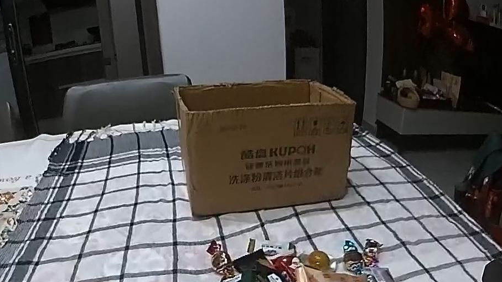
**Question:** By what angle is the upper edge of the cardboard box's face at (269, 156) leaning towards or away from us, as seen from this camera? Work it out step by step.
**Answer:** Normal (right, down, forward): [0.25, 0.38, -0.89]
Result: towards us by 26 degrees

